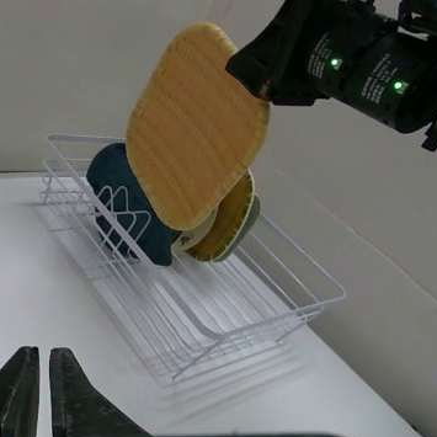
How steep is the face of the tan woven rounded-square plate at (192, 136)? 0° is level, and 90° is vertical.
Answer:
86°
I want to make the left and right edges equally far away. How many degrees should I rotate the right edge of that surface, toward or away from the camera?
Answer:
turn it 36° away from the camera
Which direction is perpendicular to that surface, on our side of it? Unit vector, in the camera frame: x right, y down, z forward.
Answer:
(-0.54, 0.00, -0.84)
